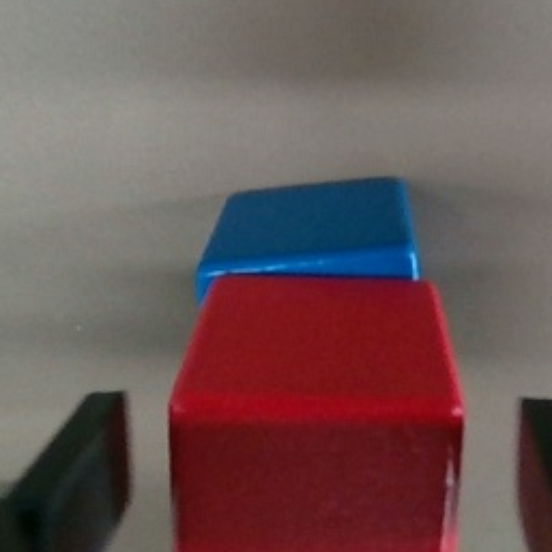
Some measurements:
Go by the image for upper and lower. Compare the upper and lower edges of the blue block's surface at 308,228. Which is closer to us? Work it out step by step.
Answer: Normal (right, down, forward): x=-0.13, y=-0.89, z=-0.43
Result: The lower edge
